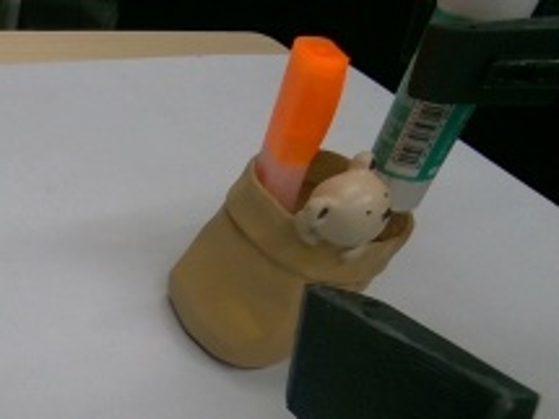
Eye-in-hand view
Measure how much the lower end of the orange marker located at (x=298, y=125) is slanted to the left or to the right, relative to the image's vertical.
To the left by 22 degrees.
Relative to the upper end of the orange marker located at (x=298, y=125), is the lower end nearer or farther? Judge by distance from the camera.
Farther.
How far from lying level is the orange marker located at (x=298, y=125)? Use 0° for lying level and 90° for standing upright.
81 degrees.
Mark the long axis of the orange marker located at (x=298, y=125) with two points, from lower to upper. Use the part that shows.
(x=267, y=202) and (x=333, y=39)
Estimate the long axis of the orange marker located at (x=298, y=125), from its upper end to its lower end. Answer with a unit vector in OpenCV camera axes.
x=-0.31, y=0.82, z=0.48
